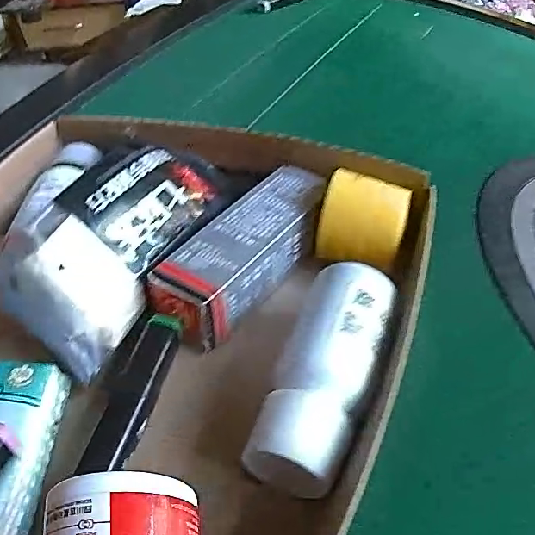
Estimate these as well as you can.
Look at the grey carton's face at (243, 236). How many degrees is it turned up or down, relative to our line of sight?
up by 49 degrees
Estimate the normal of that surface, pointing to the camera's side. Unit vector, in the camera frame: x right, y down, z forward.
x=0.02, y=-0.72, z=-0.70
